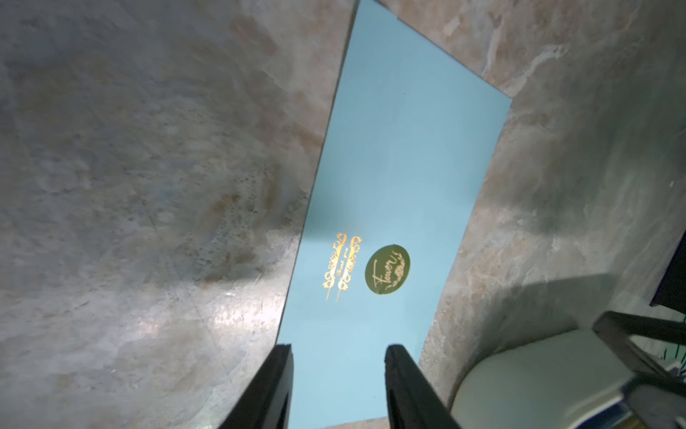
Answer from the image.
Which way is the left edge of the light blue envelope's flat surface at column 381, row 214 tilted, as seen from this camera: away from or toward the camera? toward
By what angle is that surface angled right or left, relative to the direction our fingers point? 22° right
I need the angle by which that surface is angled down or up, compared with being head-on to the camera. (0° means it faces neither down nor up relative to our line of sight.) 18° down
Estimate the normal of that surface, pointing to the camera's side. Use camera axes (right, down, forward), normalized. [0.38, 0.27, -0.89]
